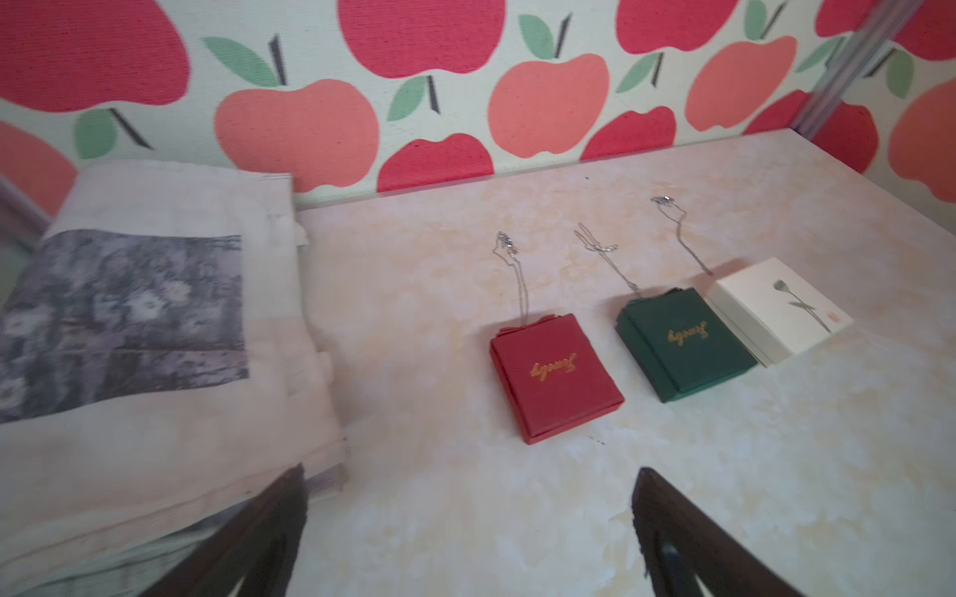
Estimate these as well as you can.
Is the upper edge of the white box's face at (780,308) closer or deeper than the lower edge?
deeper
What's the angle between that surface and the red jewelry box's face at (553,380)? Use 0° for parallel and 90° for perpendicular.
1°
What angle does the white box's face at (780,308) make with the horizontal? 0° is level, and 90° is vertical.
1°
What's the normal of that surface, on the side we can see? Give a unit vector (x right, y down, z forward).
x=0.02, y=-0.59, z=-0.81
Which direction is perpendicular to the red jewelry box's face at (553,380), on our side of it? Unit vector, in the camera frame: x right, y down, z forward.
x=0.03, y=-0.58, z=-0.81
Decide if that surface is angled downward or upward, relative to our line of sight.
up
